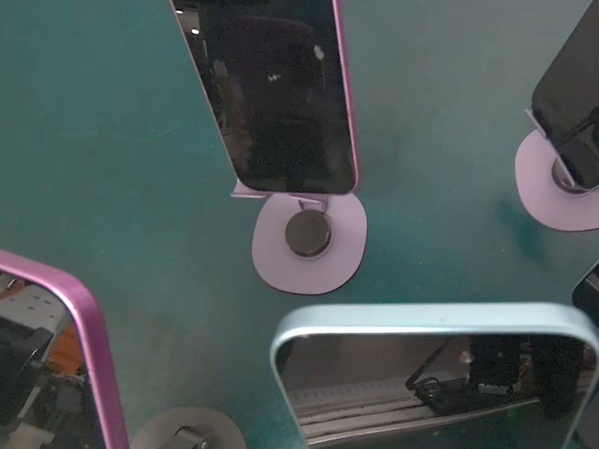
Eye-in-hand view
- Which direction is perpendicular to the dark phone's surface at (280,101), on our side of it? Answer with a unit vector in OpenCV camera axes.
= (-0.31, 0.57, -0.76)
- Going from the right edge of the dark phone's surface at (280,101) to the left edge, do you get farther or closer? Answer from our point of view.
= Farther
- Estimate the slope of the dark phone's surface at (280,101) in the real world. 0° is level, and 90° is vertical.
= 63 deg
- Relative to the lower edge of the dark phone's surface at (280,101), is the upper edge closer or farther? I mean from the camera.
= Closer
